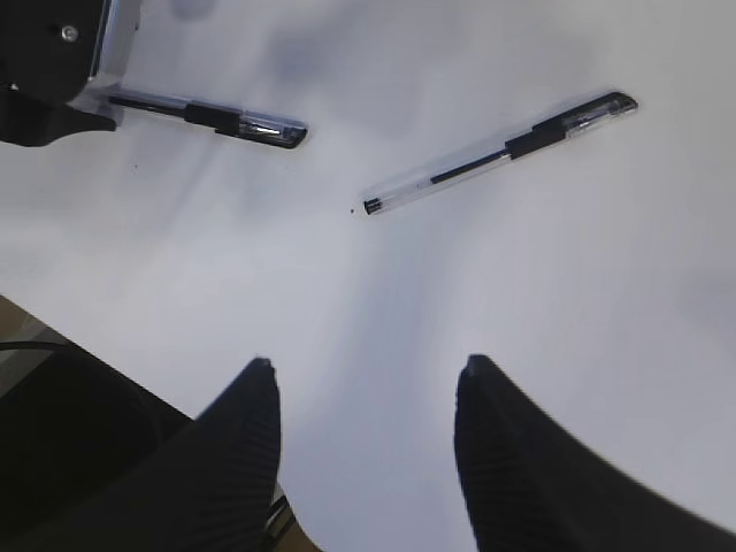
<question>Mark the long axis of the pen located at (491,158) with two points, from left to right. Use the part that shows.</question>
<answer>(366,211) and (635,97)</answer>
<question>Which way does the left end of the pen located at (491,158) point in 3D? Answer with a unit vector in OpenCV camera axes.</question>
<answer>[-0.91, 0.36, 0.20]</answer>
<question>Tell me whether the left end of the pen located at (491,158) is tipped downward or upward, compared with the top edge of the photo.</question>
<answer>Downward.</answer>
